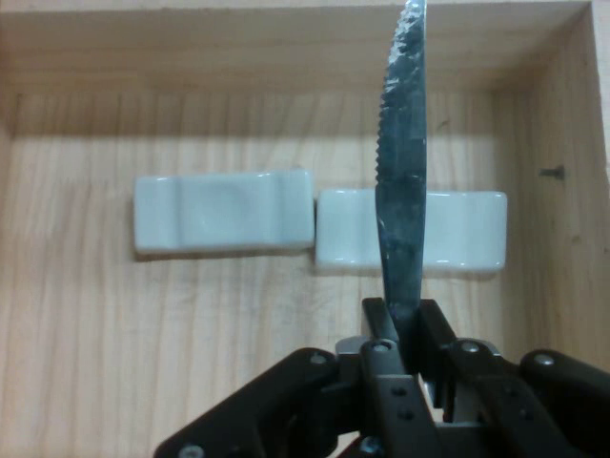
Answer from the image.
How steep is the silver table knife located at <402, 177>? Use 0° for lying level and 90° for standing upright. 19 degrees.
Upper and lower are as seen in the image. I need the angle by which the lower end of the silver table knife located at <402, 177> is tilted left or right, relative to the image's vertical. Left by 1 degree.
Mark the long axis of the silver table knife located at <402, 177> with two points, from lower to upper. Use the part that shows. <399, 344> and <406, 0>
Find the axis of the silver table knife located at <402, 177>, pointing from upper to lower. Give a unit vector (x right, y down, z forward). (0.00, 0.99, 0.12)
